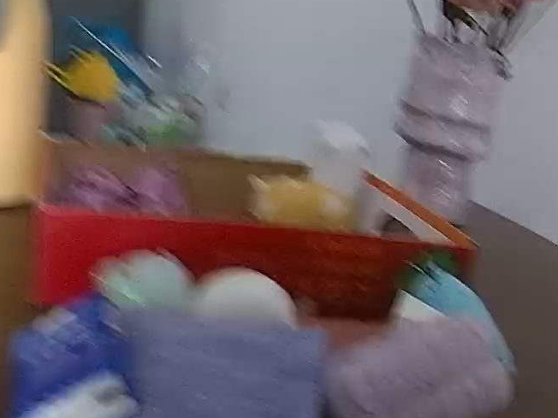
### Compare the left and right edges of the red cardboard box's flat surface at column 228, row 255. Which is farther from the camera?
right

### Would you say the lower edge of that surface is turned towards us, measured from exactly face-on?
no

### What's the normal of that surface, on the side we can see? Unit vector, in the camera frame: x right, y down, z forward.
(0.31, 0.34, -0.89)

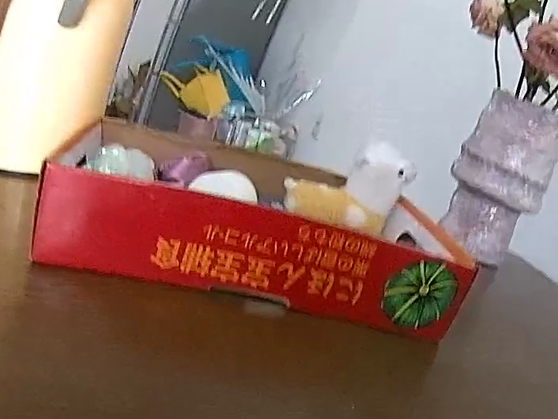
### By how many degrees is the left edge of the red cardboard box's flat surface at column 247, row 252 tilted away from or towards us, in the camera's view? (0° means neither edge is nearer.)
towards by 5 deg

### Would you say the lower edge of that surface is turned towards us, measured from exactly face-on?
no

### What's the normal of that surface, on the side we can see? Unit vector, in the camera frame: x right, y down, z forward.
(0.12, 0.33, -0.94)

